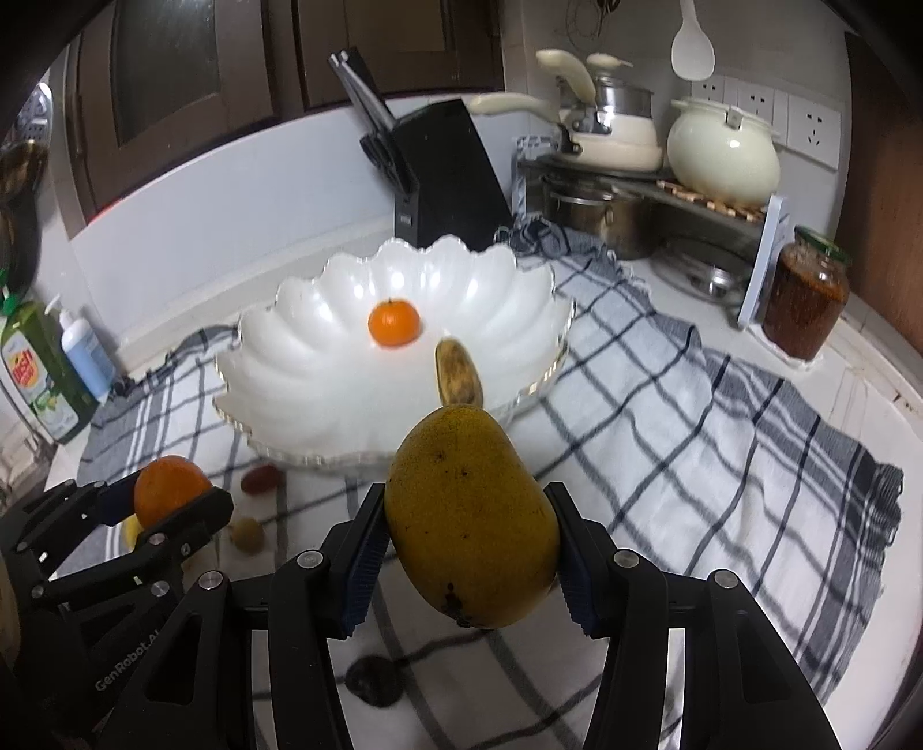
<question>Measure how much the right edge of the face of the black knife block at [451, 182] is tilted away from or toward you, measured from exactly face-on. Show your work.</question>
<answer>Normal (right, down, forward): (0.49, 0.53, -0.69)
Result: 28 degrees away from me</answer>
